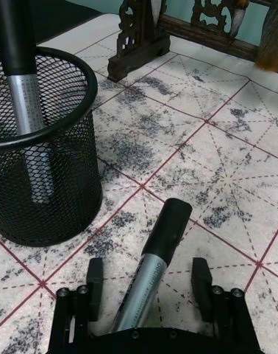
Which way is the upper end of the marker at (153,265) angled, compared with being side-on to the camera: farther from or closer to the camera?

Farther

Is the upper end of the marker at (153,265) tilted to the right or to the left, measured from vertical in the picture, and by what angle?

Right by 23°

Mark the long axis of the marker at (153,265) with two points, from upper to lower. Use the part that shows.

(180,200) and (122,337)

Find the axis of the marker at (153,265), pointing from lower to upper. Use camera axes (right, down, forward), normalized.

[0.40, -0.74, 0.54]

